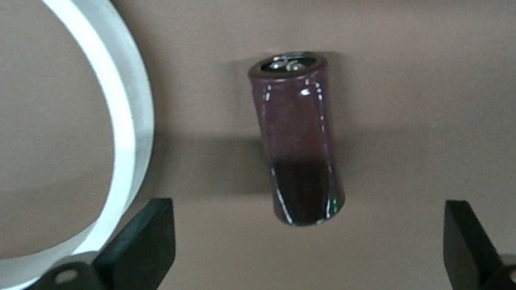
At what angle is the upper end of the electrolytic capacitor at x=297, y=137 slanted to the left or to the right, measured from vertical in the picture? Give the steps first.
Ends: upper x=284, y=53; lower x=310, y=225
Result: To the left by 8°.
